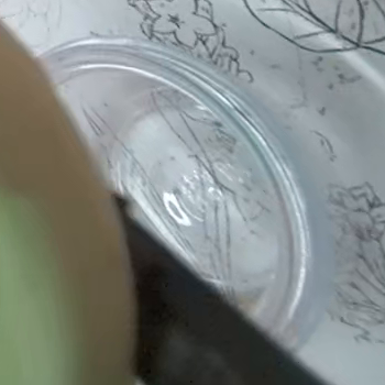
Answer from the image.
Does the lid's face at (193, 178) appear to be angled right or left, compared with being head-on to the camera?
left
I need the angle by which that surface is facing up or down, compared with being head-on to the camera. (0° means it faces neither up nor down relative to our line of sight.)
2° down
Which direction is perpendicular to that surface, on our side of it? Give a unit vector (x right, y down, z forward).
[-0.18, 0.04, -0.98]
